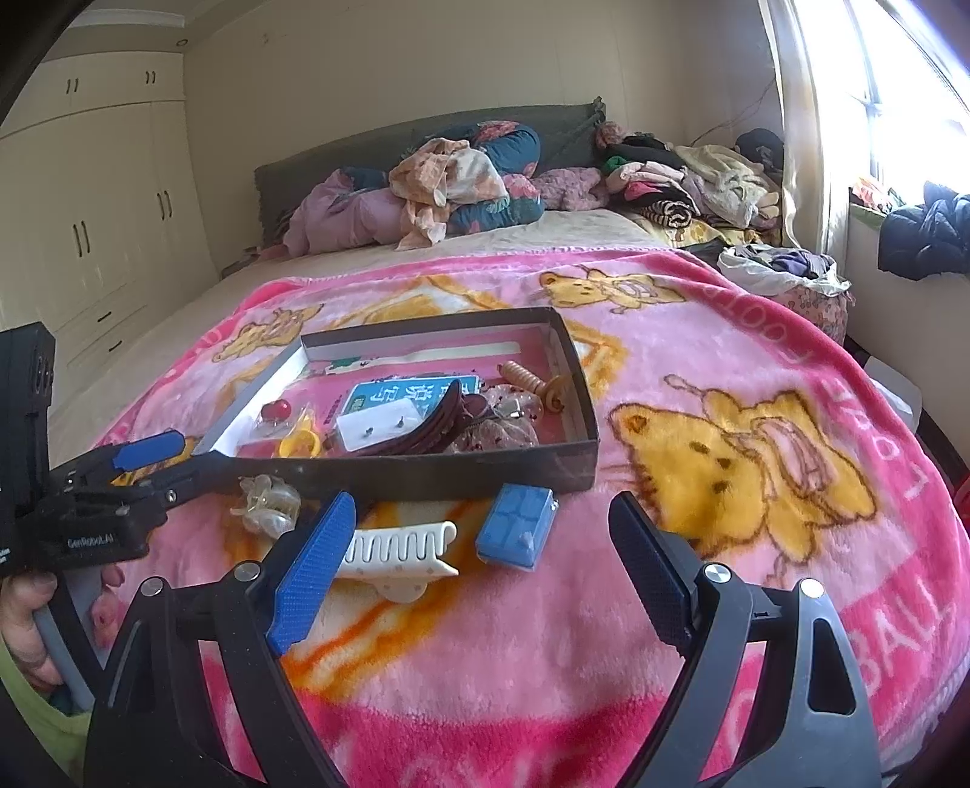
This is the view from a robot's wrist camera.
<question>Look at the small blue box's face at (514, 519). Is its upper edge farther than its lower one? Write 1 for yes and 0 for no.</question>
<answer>1</answer>
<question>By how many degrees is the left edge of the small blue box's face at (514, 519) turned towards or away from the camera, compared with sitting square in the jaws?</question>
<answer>13 degrees away from the camera</answer>
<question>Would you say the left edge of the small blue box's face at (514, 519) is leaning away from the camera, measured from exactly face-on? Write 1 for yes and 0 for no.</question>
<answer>1</answer>
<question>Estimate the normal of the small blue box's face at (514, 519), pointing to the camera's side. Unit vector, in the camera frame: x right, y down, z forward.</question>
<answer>x=-0.21, y=-0.77, z=-0.60</answer>
